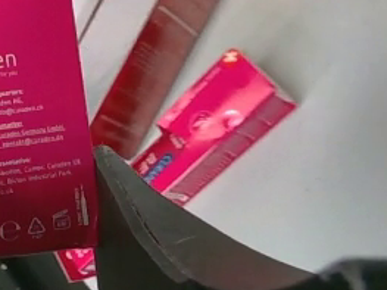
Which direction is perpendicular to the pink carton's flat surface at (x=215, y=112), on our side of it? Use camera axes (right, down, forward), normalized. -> (-0.42, -0.12, -0.90)
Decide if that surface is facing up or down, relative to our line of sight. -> Up.
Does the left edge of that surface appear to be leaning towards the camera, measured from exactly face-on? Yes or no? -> No.
